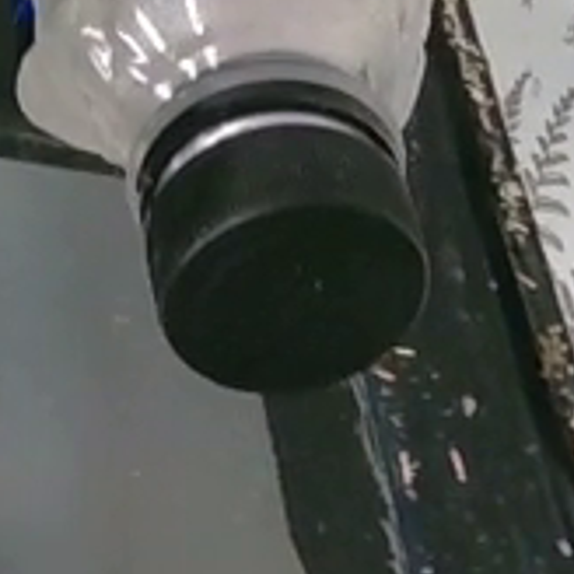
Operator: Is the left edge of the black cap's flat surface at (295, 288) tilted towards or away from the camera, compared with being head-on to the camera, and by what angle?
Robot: 9 degrees towards
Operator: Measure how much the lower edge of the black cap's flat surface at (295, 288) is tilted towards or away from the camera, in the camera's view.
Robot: 39 degrees away
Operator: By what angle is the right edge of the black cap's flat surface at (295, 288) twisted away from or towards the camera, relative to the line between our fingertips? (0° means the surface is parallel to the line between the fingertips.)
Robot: 8 degrees away
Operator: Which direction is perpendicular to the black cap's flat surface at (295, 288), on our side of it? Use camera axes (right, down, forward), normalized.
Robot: x=0.12, y=0.62, z=-0.78
